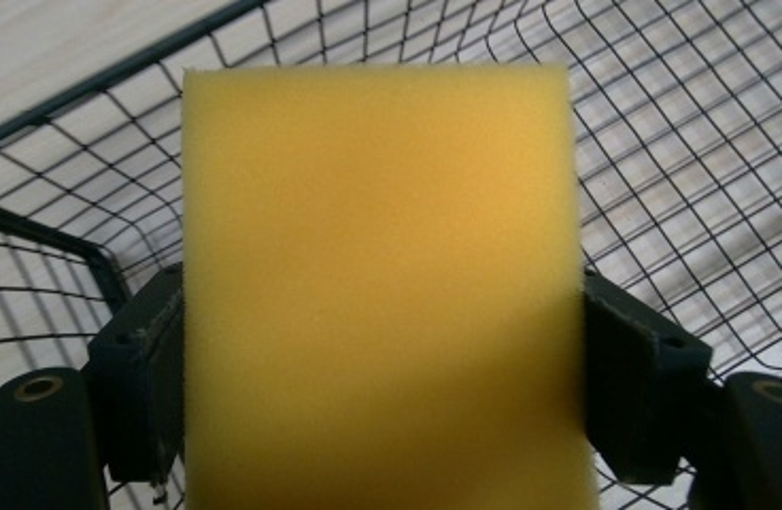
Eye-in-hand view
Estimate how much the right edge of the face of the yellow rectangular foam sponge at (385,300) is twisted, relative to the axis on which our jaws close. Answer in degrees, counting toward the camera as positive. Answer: -2
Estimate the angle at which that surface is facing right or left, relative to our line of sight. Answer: Right by 9°
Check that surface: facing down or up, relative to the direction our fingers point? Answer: Up
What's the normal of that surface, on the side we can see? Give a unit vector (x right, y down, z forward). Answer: [0.16, -0.02, -0.99]
